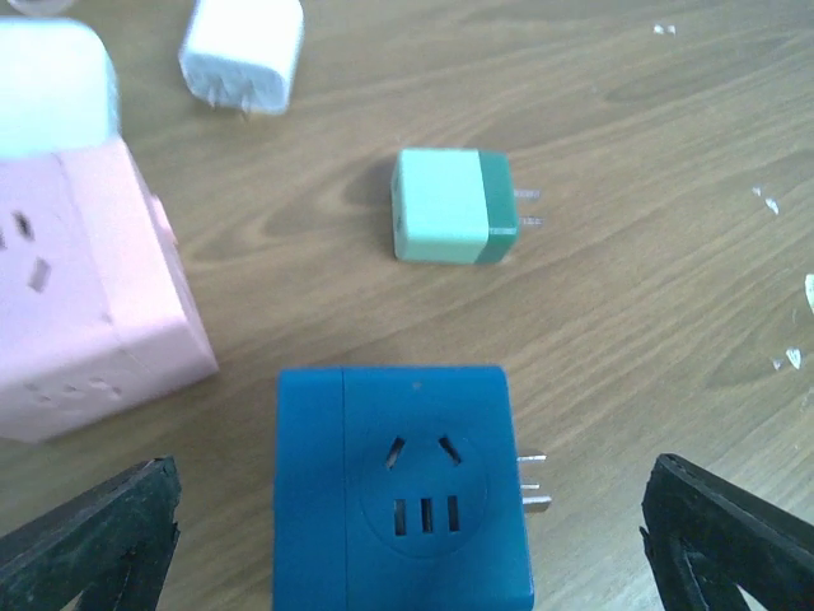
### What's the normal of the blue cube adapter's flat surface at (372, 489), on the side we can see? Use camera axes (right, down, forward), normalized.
(0.19, -0.38, -0.90)

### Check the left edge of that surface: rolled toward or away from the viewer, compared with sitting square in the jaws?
toward

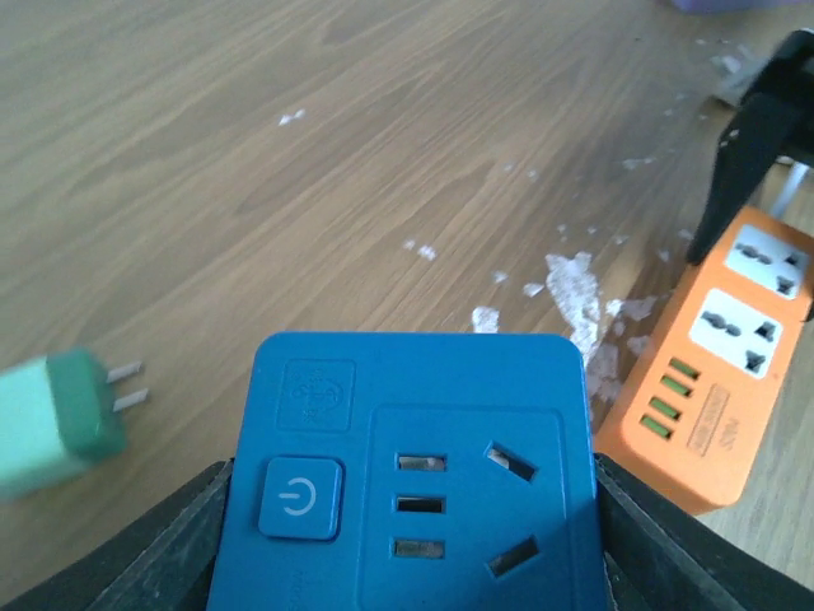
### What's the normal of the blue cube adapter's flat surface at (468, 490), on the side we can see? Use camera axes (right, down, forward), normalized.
(-0.08, -0.41, -0.91)

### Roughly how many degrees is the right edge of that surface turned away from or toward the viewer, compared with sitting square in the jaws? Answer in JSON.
{"direction": "toward", "degrees": 4}

